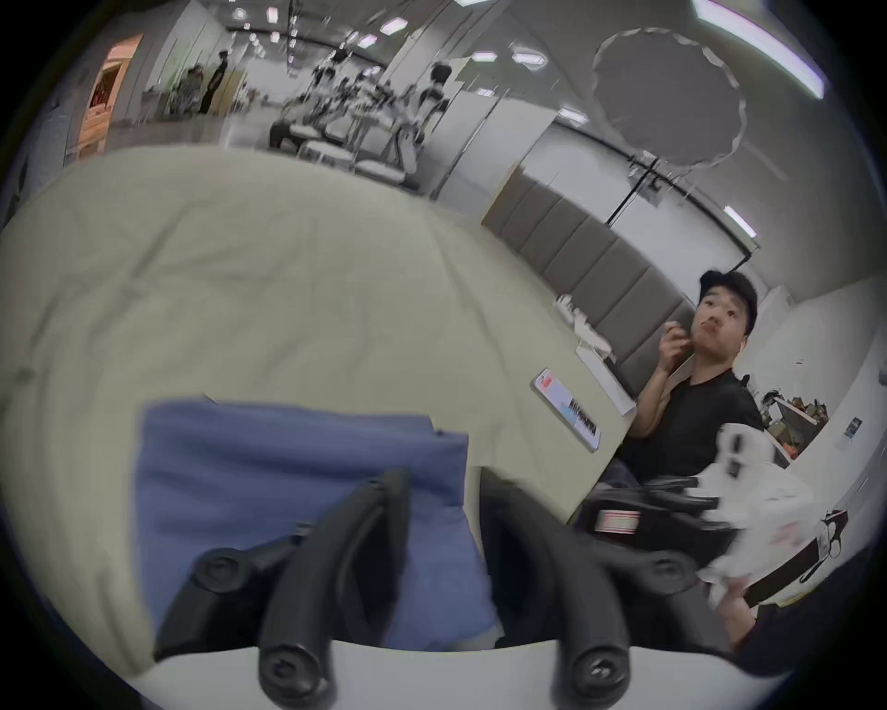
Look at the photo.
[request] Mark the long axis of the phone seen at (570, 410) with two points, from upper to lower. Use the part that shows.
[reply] (539, 374) and (599, 447)
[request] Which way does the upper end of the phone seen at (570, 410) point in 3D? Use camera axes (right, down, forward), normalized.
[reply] x=-0.57, y=-0.73, z=0.38
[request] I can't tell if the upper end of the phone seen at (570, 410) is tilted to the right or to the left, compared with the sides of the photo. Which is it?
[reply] To the left.
